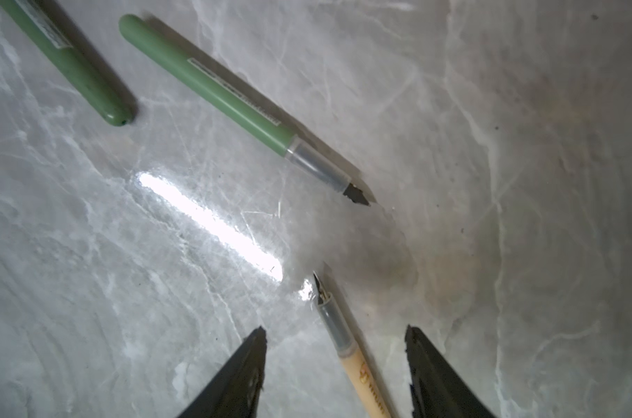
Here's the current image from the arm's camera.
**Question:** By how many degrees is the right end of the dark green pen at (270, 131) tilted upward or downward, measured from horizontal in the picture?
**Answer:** Down by 36°

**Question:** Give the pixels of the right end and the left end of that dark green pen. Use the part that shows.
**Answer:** (368, 204) and (119, 20)

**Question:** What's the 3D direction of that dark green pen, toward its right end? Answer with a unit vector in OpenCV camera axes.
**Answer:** x=0.83, y=0.56, z=0.04

